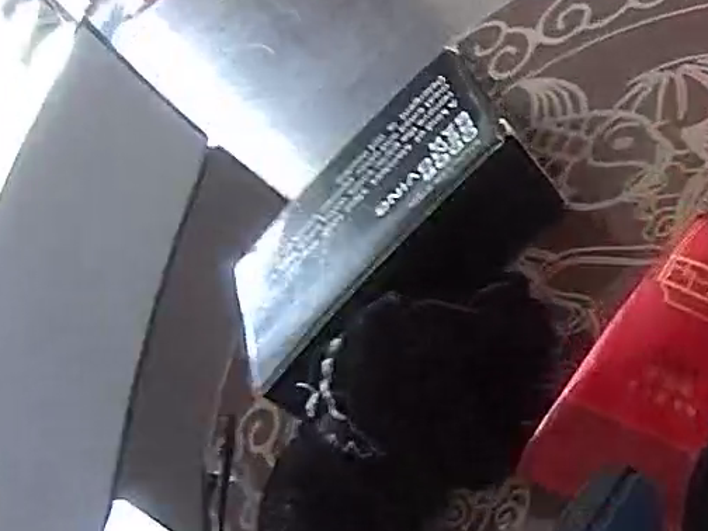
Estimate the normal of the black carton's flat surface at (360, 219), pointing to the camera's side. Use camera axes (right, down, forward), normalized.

(-0.70, -0.47, -0.53)

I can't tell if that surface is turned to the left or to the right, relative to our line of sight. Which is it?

Left

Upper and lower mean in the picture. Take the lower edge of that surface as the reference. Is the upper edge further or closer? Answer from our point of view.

Further

